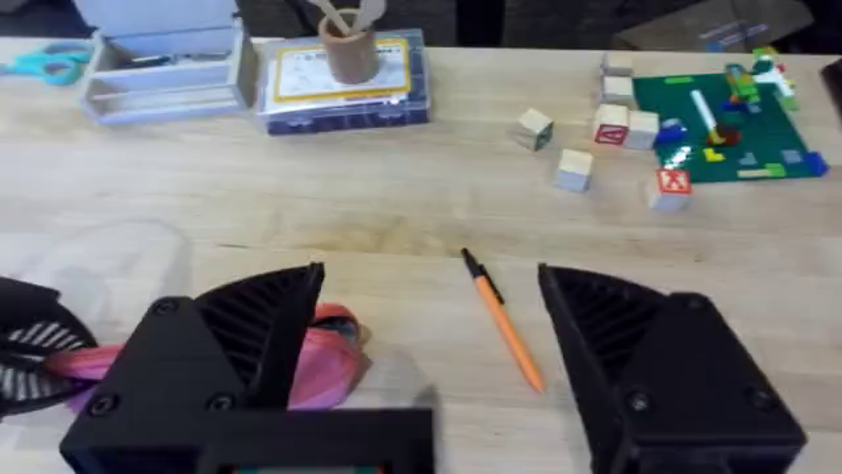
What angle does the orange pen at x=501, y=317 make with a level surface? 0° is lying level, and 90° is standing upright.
0°
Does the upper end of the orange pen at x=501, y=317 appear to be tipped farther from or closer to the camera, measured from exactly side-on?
farther from the camera
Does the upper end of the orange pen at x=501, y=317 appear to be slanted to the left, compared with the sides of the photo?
yes
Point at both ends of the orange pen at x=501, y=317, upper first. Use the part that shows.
x=465, y=248 and x=540, y=392
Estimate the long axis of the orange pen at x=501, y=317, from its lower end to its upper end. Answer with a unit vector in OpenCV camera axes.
[-0.37, -0.79, 0.49]
